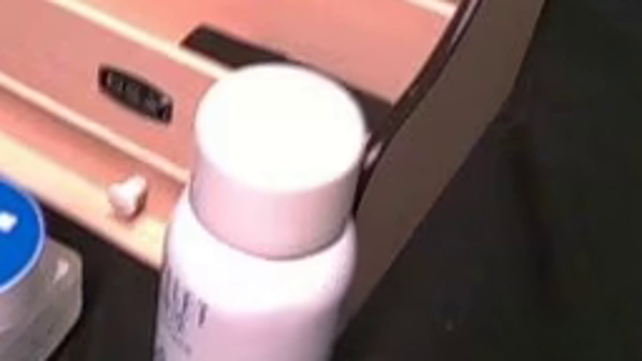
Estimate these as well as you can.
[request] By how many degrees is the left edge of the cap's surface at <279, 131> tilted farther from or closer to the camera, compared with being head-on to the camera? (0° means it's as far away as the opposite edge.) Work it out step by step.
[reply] Normal (right, down, forward): x=0.12, y=-0.59, z=-0.80
Result: 6° closer to the camera.
